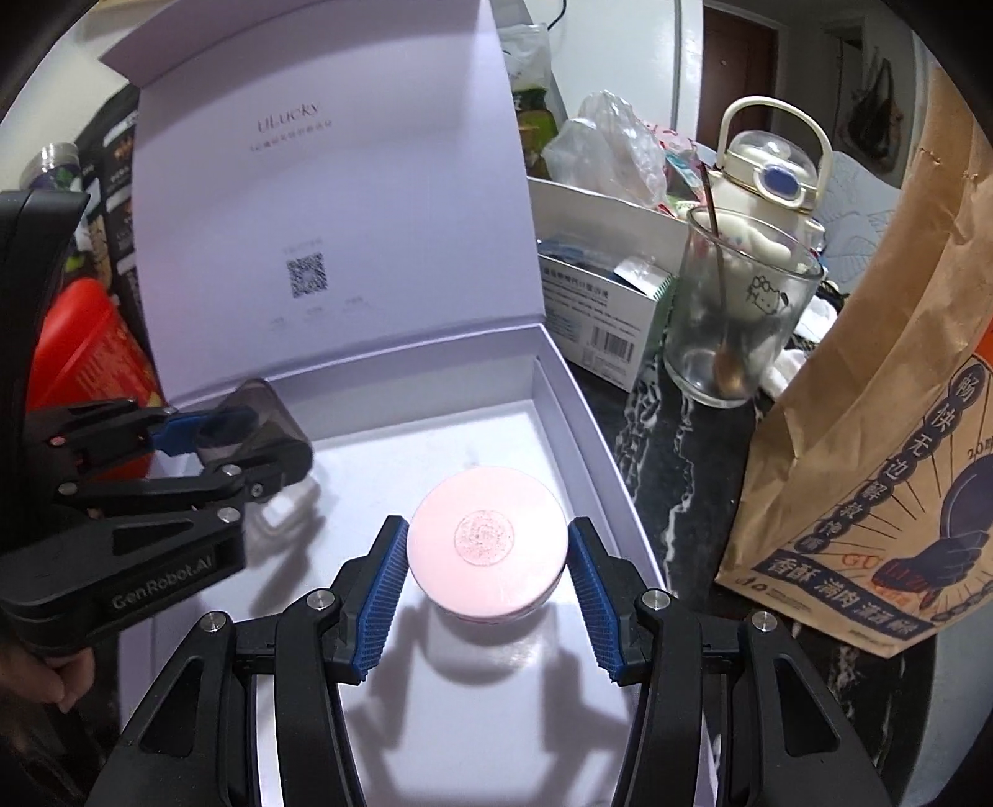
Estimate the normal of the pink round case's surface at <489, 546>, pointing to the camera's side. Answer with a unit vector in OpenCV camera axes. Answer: (-0.14, -0.63, -0.76)
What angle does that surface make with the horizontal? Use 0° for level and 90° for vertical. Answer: 7°
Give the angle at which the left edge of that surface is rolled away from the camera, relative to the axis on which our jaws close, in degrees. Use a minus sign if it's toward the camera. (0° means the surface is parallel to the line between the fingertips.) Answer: 9
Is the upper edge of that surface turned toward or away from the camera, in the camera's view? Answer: away
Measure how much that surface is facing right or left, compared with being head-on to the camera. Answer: 9° left
